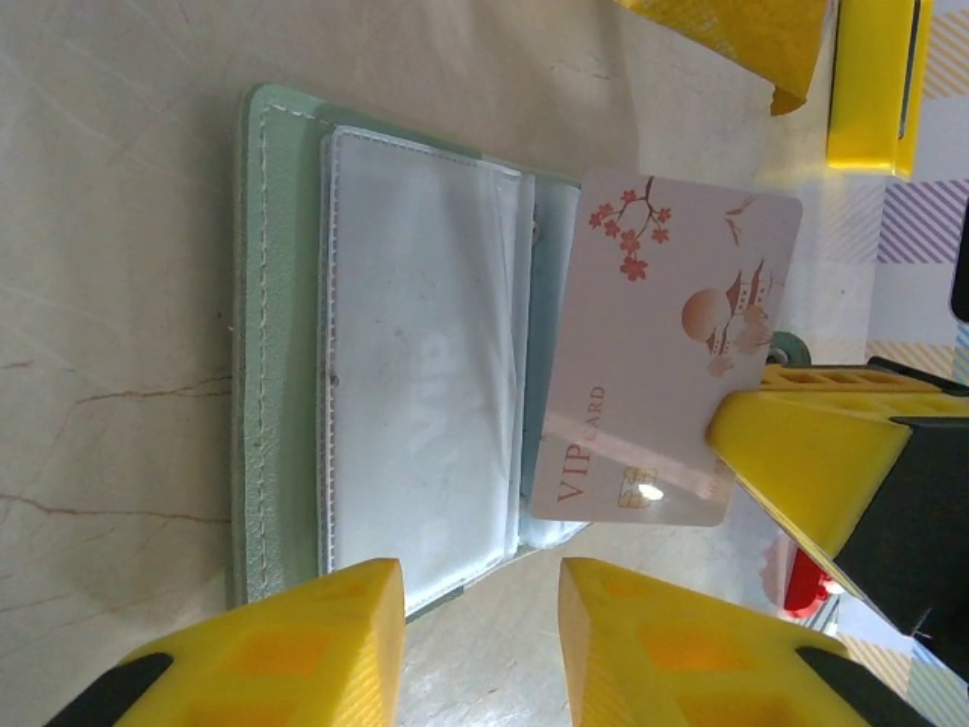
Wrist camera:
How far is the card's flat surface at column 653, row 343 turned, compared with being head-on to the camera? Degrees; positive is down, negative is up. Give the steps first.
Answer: Normal (right, down, forward): (0.21, 0.26, -0.94)
Result: 15
